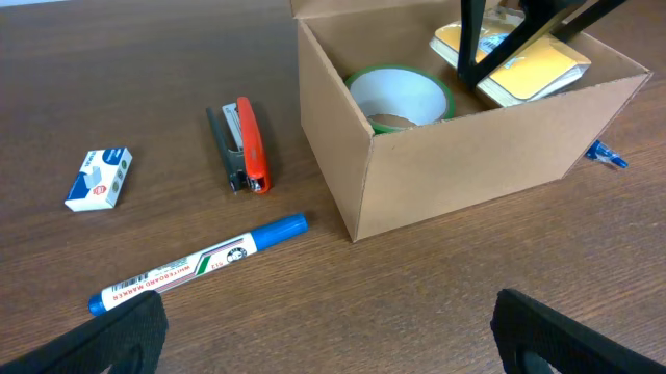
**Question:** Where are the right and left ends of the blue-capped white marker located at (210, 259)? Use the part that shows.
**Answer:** (306, 221) and (88, 307)

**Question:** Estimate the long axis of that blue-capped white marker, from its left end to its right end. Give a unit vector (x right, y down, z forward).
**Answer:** [0.89, -0.33, 0.32]

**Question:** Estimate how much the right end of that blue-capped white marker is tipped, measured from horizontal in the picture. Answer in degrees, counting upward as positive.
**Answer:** 21

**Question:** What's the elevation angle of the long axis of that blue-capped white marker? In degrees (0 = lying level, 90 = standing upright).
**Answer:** 1°

